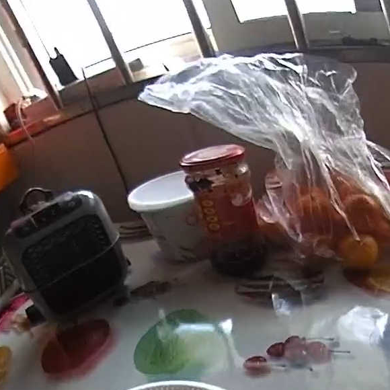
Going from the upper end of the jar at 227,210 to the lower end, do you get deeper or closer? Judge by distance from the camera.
Deeper

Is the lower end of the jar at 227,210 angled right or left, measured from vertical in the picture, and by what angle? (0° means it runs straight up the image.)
14° right

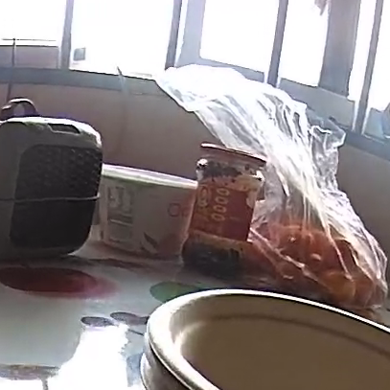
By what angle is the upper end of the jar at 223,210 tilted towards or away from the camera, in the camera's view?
5° towards

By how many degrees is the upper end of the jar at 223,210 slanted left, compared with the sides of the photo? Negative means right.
-14

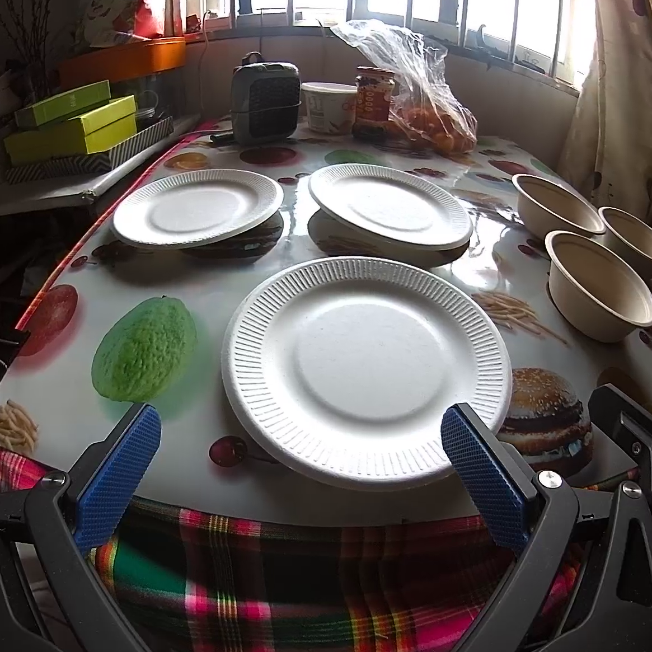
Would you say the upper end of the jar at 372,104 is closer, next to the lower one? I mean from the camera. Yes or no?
Yes

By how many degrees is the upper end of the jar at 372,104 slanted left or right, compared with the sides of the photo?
6° right

